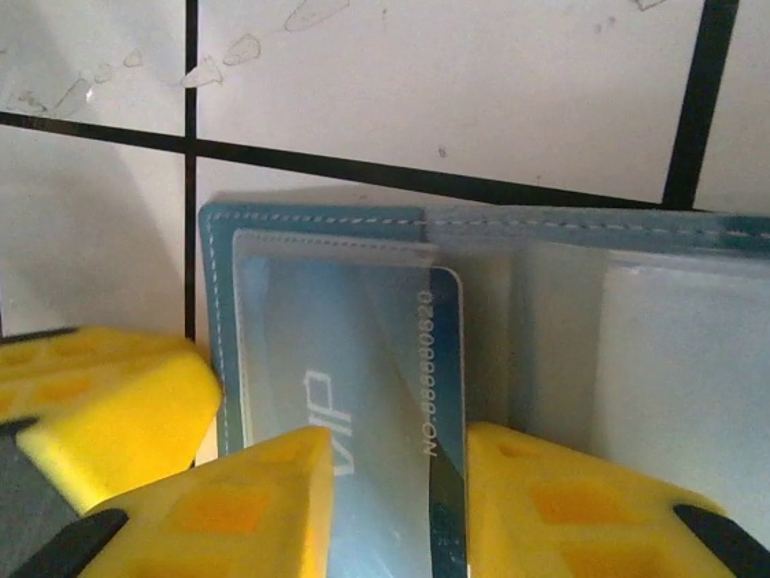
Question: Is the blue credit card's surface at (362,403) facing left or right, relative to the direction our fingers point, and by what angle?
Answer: left by 37 deg

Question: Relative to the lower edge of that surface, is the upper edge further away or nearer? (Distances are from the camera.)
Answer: nearer

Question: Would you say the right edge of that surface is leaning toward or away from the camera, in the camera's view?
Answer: toward

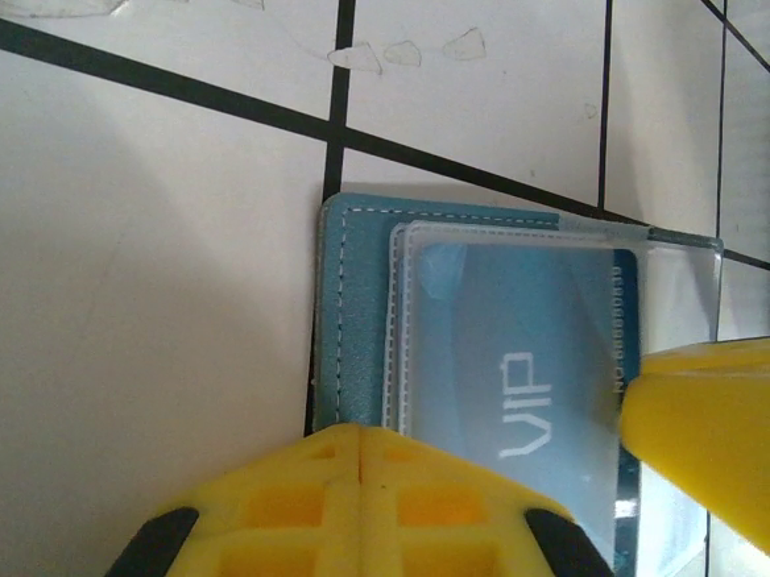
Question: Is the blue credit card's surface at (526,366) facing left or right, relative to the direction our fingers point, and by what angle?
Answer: right by 28 deg

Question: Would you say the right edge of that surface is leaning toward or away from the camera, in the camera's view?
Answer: away

